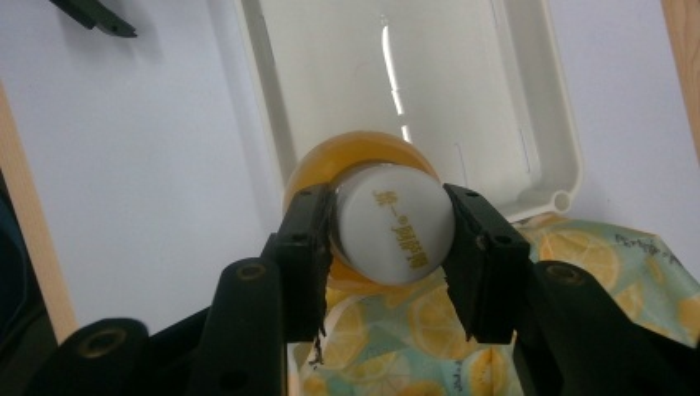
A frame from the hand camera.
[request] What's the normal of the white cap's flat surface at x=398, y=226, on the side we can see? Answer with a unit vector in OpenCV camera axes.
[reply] (0.09, -0.05, -1.00)
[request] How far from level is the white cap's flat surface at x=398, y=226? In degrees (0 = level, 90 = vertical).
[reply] 6°
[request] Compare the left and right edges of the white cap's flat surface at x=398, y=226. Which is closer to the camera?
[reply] left
